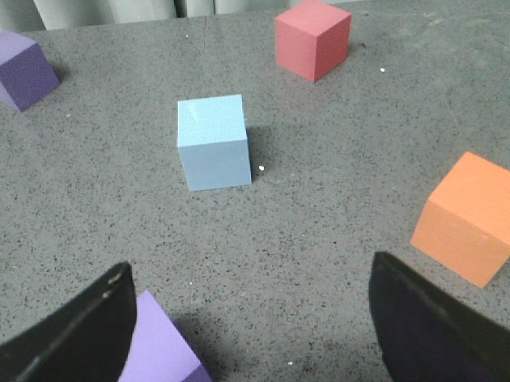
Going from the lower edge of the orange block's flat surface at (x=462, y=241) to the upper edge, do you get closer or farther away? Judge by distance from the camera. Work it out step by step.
Normal (right, down, forward): [-0.69, 0.61, -0.40]
Result: Closer.
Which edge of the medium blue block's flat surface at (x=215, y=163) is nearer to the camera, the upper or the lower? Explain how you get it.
Normal (right, down, forward): [0.11, 0.77, -0.63]
Result: Upper.
